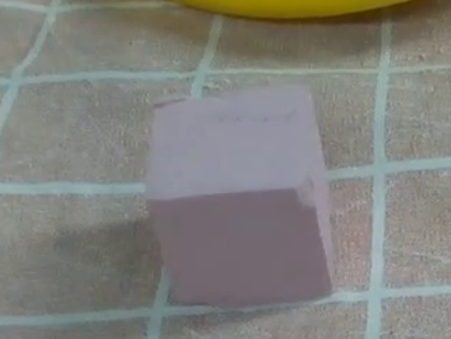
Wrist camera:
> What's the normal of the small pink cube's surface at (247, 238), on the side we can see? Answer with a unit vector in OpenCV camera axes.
[-0.09, 0.67, -0.74]
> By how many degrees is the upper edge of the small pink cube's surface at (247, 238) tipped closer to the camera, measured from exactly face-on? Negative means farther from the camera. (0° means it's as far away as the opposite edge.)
45
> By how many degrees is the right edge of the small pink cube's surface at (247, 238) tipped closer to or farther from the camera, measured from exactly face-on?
Closer to the camera by 6°
